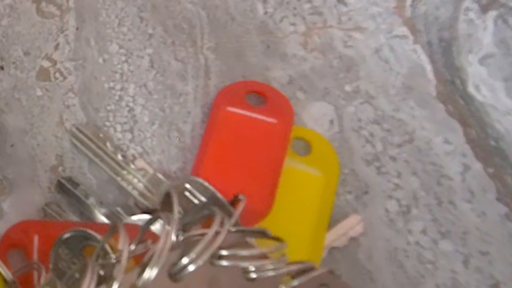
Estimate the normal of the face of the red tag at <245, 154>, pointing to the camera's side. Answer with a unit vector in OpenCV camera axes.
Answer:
(0.23, -0.20, -0.95)
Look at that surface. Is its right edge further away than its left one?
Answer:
Yep.
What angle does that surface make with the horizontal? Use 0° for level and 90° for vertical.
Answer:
11 degrees.
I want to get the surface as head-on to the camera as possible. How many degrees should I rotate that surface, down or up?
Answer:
Turn it 11 degrees down.
